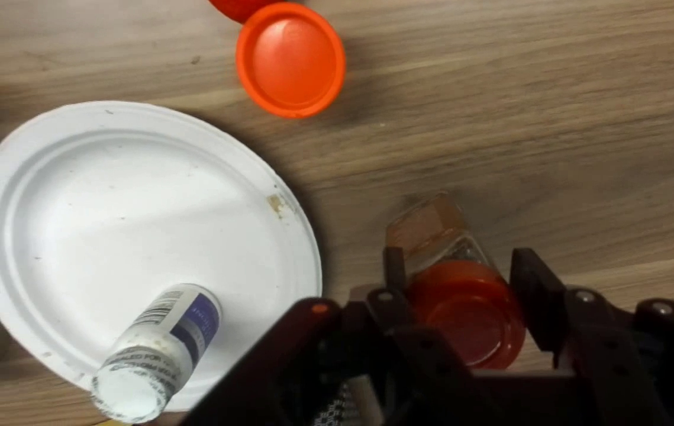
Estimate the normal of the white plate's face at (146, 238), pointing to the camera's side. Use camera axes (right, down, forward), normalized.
(-0.08, 0.34, -0.94)

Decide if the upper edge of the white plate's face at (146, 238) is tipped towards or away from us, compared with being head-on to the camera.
towards us

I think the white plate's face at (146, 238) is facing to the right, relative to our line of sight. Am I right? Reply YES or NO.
NO

